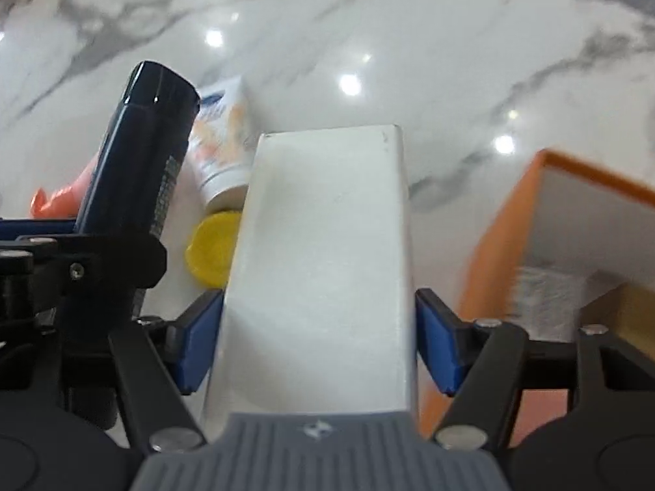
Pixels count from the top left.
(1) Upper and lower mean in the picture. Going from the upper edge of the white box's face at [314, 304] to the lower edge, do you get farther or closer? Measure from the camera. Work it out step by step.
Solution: Normal (right, down, forward): [-0.10, -0.44, -0.89]
Result: closer
